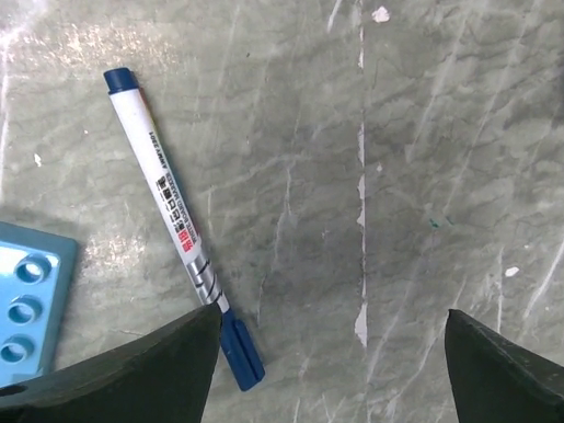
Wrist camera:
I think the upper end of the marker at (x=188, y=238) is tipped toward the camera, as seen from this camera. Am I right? yes
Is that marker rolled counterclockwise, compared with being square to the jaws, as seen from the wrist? yes
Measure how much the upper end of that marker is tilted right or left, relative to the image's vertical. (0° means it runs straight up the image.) left by 25°
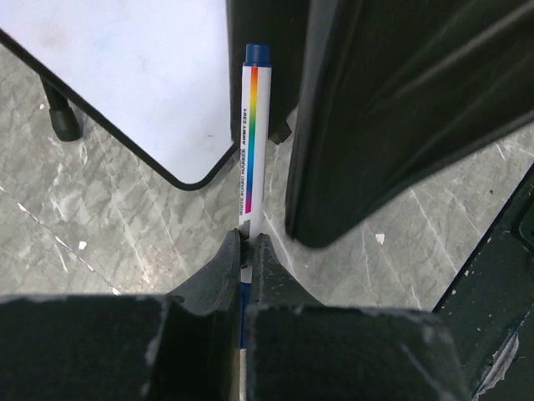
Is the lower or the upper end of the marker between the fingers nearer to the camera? the upper end
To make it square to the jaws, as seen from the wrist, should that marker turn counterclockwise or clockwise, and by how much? turn it counterclockwise by 3°
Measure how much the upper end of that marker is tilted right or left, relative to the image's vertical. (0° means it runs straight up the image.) right by 2°
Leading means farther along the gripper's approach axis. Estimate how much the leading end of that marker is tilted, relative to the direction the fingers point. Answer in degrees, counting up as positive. 60
